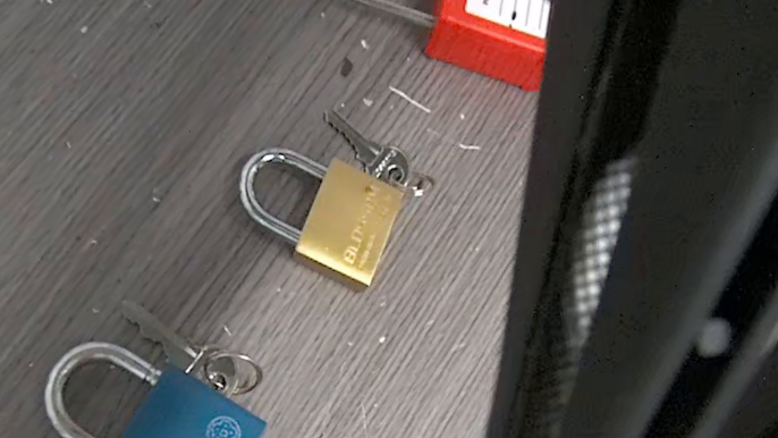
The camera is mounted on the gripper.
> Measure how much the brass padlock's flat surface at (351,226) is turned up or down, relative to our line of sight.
Up by 25 degrees.
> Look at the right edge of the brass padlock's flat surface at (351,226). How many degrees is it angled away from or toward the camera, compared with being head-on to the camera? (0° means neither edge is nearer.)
Away by 10 degrees.
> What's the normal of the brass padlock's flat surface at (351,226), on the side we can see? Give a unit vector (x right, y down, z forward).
[0.21, -0.43, -0.88]
